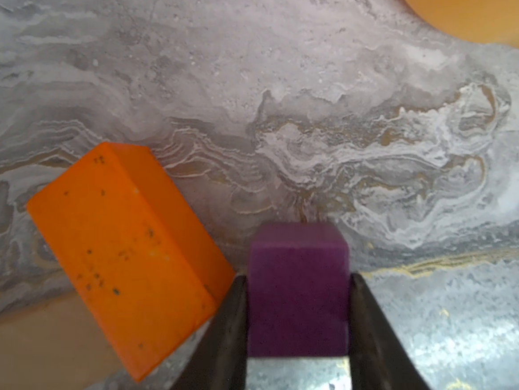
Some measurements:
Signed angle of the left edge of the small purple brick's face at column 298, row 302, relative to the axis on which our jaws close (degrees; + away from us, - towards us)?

-3

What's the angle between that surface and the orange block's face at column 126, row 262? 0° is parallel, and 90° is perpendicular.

2°.

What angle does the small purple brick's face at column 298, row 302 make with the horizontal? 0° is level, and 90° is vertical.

3°.

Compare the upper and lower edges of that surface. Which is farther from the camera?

Lower.

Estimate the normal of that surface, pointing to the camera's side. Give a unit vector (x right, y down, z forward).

[-0.08, 0.10, -0.99]

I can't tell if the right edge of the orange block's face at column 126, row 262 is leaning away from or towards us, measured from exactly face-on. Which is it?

Towards.

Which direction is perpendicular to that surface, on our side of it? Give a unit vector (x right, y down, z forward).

[-0.12, 0.11, -0.99]

